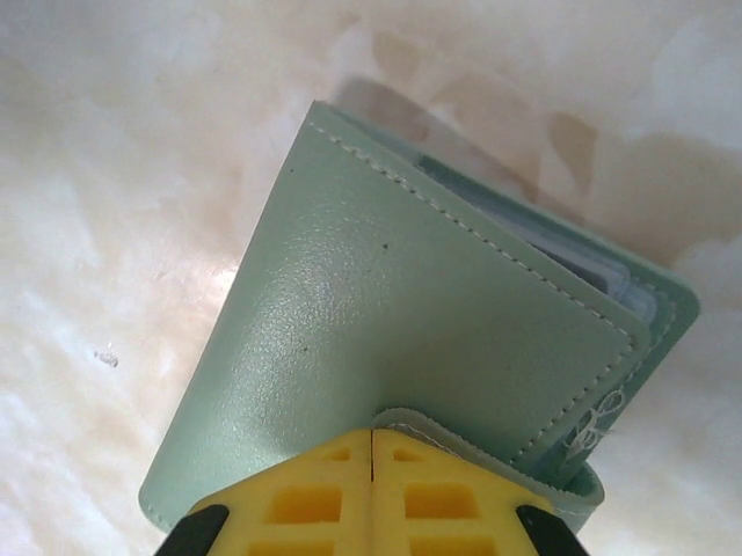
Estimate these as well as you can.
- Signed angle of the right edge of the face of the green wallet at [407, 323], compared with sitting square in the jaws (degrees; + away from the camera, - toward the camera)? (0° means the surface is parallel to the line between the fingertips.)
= -13
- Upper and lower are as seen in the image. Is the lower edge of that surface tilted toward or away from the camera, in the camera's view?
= away from the camera
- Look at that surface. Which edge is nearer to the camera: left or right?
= the right edge
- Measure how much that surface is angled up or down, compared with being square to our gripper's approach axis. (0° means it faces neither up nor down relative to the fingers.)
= up by 13 deg
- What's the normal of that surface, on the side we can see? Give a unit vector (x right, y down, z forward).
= (-0.22, 0.21, -0.95)
